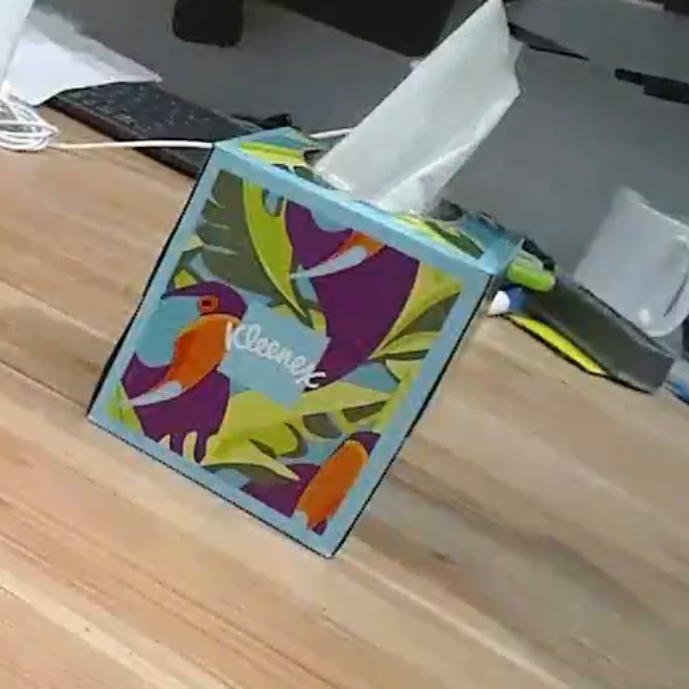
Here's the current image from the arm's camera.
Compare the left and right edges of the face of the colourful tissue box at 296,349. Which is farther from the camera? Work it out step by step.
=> Normal (right, down, forward): (-0.20, 0.20, -0.96)
Result: The left edge
